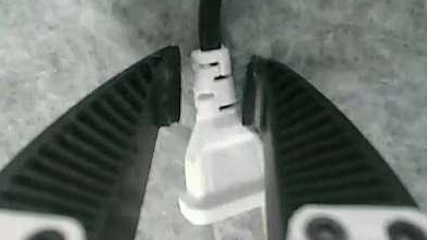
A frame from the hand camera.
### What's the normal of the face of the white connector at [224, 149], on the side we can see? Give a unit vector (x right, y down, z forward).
[0.08, 0.24, -0.97]

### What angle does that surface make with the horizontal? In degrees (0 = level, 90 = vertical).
21 degrees

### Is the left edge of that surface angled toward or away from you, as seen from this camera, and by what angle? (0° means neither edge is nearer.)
6 degrees toward me

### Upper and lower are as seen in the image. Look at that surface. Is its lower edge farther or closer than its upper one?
farther

